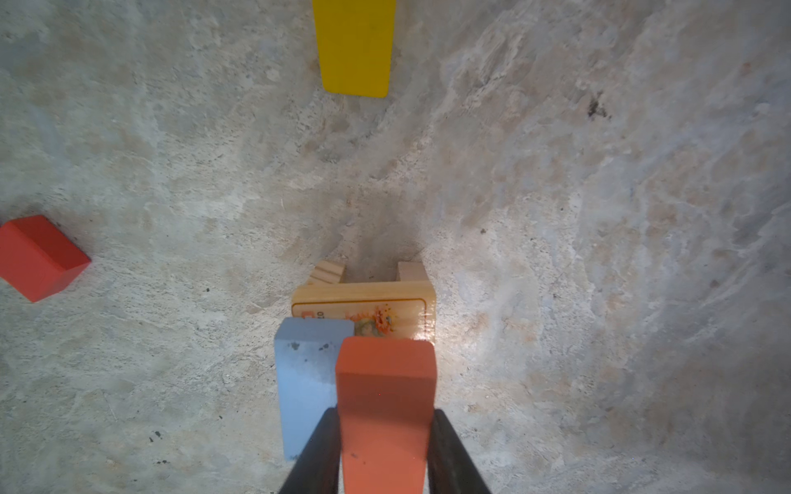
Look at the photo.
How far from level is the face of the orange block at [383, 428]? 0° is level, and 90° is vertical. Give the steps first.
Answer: Normal (right, down, forward): (-0.04, 0.33, -0.94)
Up: (0.04, 0.30, -0.95)
Result: 5°
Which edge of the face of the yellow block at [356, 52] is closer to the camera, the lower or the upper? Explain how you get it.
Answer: Normal (right, down, forward): (-0.03, 0.88, -0.47)
Result: upper
